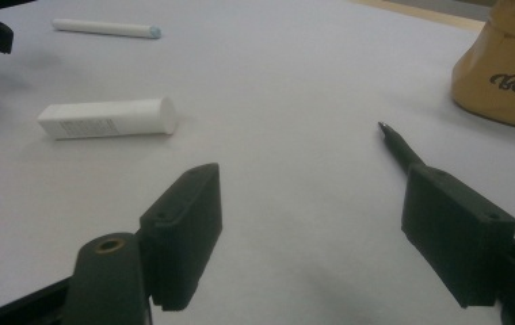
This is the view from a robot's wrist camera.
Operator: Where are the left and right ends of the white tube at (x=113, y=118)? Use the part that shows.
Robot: (x=38, y=122) and (x=175, y=115)
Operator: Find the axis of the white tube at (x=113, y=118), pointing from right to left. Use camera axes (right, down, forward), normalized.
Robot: x=-0.99, y=0.04, z=0.14
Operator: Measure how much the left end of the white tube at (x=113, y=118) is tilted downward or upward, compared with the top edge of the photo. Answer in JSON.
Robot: {"direction": "down", "degrees": 3}
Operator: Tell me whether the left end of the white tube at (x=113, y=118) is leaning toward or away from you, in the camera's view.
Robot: away
